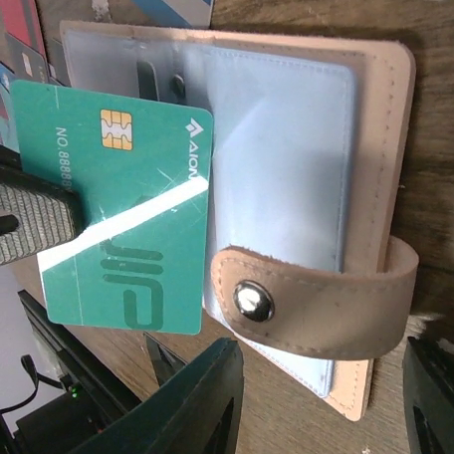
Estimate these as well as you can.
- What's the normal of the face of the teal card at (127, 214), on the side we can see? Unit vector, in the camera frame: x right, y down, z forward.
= (-0.16, 0.44, -0.88)
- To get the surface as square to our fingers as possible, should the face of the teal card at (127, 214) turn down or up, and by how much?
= 0 degrees
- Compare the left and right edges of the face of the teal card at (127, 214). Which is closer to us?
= right
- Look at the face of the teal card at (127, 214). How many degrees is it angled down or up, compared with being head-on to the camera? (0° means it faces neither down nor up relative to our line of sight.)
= 26 degrees down
